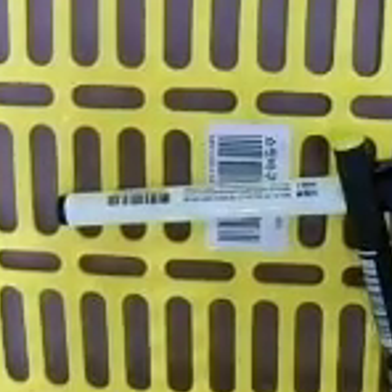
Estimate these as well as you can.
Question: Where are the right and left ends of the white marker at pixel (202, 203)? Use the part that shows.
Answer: (342, 196) and (61, 211)

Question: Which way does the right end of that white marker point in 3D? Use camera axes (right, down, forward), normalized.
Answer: (0.99, -0.05, -0.11)

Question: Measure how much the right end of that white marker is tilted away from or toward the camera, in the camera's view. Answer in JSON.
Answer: {"direction": "toward", "degrees": 6}

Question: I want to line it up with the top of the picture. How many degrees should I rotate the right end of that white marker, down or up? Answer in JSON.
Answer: {"turn": "down", "degrees": 3}

